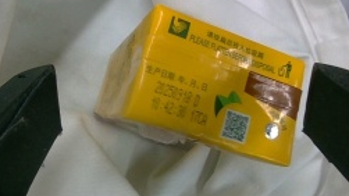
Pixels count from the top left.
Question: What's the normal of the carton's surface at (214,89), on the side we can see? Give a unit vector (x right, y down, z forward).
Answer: [0.27, -0.06, -0.96]

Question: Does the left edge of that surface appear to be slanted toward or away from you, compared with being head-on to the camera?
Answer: toward

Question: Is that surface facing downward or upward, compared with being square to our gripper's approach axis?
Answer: up

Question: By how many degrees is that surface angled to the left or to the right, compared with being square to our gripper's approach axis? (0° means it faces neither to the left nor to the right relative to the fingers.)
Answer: 13 degrees right

